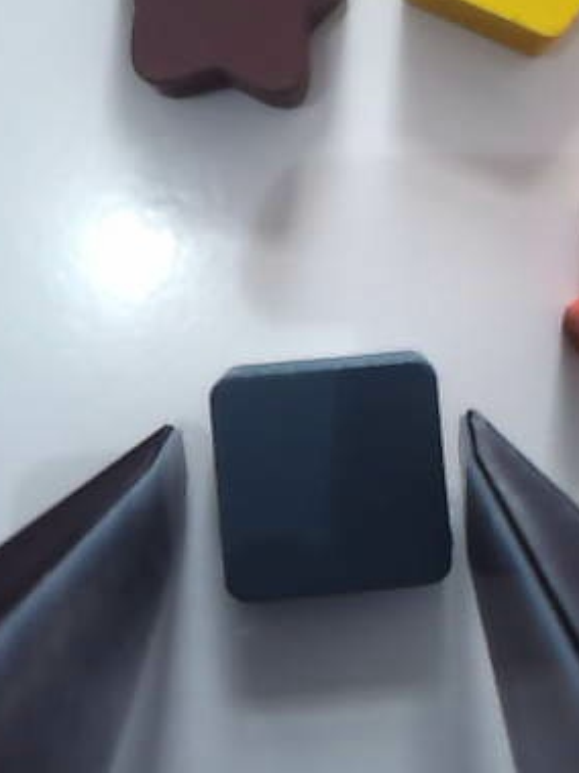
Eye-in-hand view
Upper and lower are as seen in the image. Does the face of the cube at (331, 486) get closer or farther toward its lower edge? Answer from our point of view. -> farther
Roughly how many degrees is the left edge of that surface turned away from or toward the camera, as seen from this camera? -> 2 degrees away
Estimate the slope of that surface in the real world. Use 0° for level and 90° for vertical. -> 3 degrees
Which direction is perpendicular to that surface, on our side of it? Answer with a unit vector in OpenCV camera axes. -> [-0.08, 0.10, -0.99]
